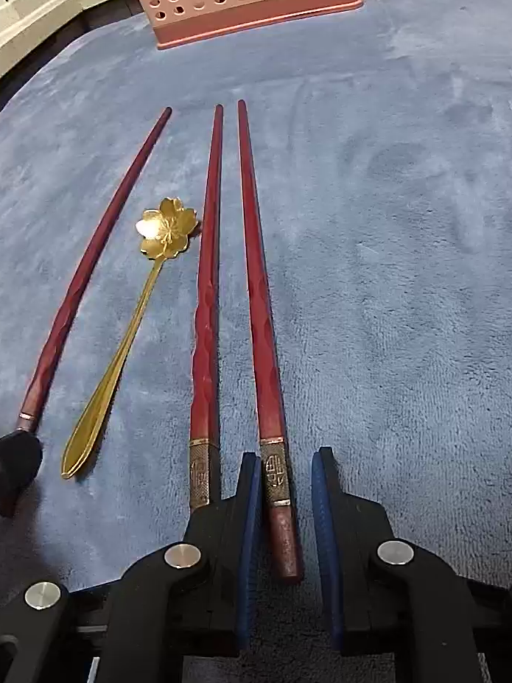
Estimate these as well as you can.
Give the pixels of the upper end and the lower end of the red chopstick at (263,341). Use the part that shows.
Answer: (241,99) and (289,582)
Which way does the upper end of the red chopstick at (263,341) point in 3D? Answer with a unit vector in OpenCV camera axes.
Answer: x=-0.07, y=-0.82, z=0.56
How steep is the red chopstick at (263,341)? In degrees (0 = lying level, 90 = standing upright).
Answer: 1 deg
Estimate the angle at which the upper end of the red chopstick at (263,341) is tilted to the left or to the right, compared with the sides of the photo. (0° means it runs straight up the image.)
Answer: Left by 6 deg
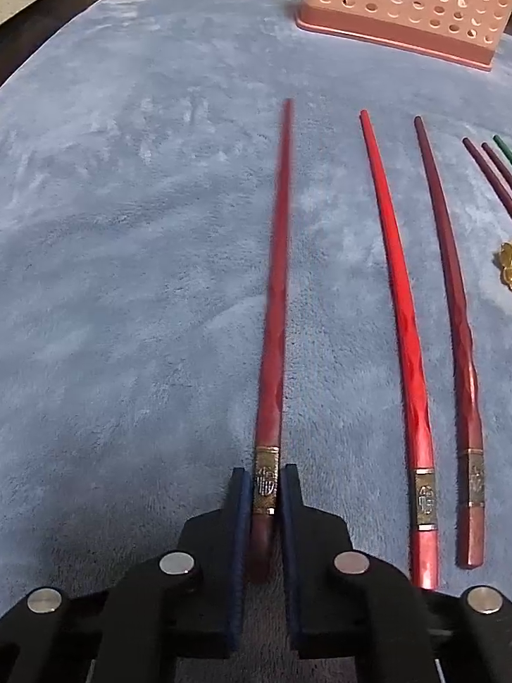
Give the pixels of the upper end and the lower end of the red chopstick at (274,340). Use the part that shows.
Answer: (287,99) and (258,582)
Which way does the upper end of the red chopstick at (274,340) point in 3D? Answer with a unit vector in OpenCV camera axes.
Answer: x=0.07, y=-0.87, z=0.49
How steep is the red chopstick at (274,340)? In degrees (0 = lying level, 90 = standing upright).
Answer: 0 deg
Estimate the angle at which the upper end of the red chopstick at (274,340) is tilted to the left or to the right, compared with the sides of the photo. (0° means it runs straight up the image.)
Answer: Right by 3 deg
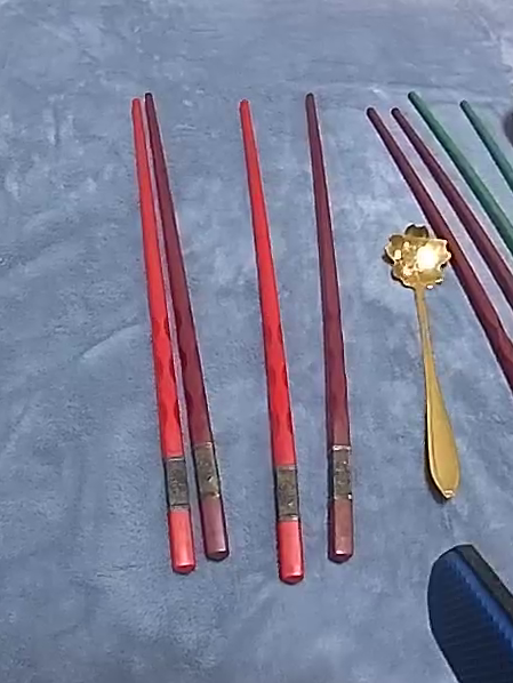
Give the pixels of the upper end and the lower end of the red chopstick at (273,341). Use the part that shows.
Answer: (242,100) and (292,582)
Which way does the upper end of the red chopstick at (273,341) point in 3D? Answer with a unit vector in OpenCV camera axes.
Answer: x=-0.07, y=-0.82, z=0.56
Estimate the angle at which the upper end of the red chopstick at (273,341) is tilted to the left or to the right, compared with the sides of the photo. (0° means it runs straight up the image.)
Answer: Left by 6 deg
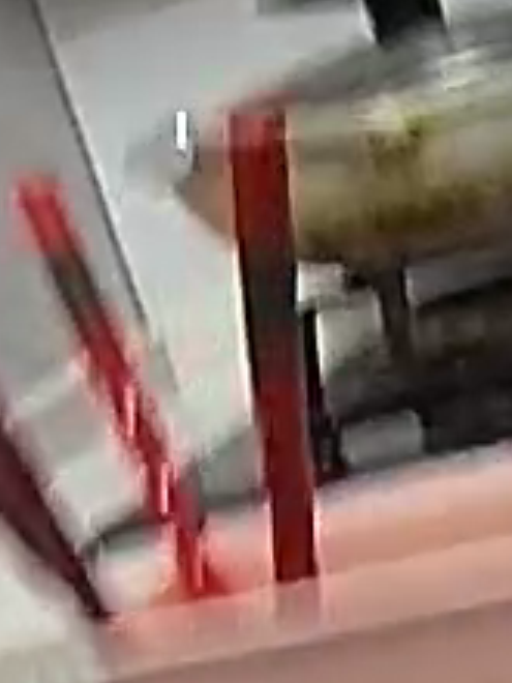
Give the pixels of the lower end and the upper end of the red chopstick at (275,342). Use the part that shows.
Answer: (299,584) and (254,103)
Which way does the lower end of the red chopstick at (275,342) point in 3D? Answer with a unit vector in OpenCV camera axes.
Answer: x=0.11, y=0.89, z=0.45
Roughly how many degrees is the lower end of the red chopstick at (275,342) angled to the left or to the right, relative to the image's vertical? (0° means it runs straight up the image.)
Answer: Right by 5 deg
